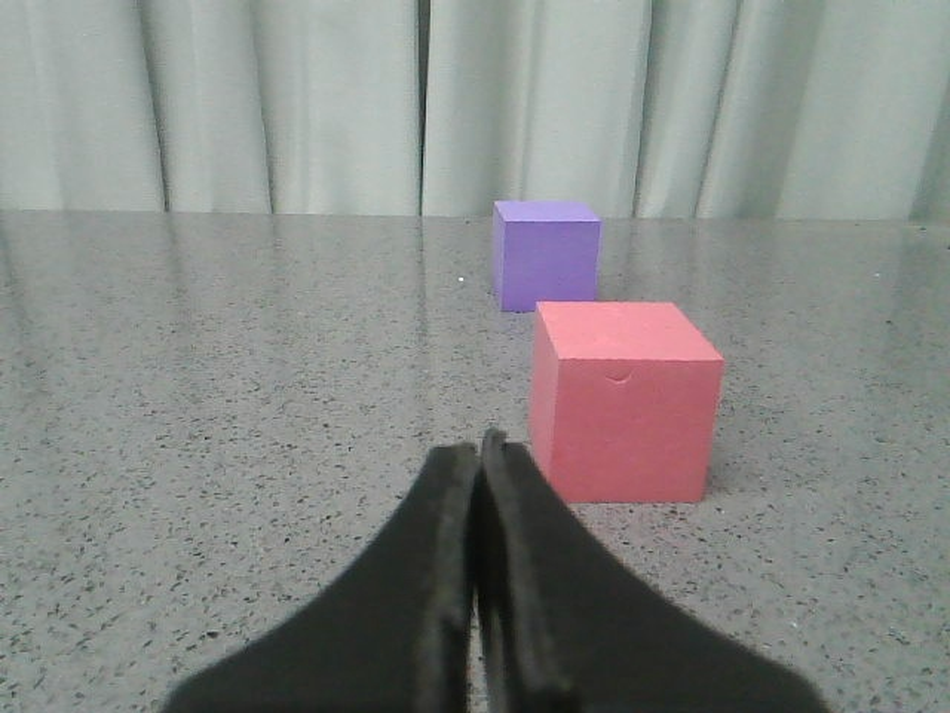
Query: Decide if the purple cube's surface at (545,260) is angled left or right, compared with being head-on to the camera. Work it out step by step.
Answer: Normal (right, down, forward): (0.08, 0.41, -0.91)
Result: Right.
